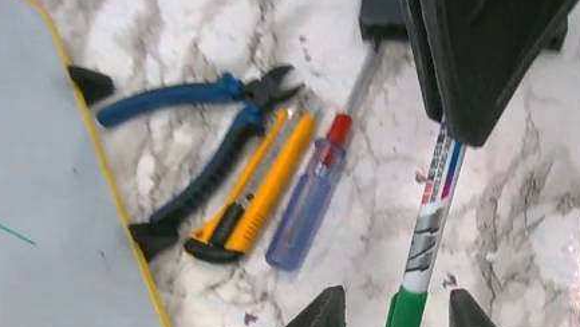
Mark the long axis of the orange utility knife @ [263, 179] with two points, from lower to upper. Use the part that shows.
[212, 267] and [313, 94]
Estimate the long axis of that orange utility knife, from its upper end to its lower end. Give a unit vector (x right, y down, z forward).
(-0.47, 0.82, -0.33)
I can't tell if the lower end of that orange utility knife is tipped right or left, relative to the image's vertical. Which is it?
left
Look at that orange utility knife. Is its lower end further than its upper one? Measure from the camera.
no
